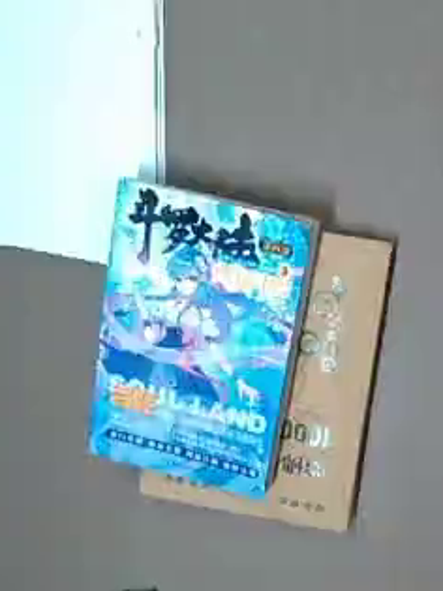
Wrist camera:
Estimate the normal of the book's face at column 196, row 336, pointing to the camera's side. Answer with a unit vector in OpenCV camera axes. [-0.37, 0.16, -0.91]
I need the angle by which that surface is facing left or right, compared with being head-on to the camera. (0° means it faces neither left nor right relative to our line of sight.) left by 24°
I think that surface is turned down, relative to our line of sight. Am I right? yes
